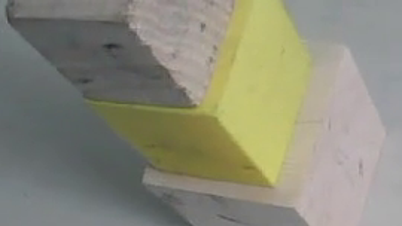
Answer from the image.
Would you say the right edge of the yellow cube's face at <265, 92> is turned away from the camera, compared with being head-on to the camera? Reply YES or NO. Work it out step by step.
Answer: Normal (right, down, forward): x=0.83, y=0.07, z=-0.55
Result: YES
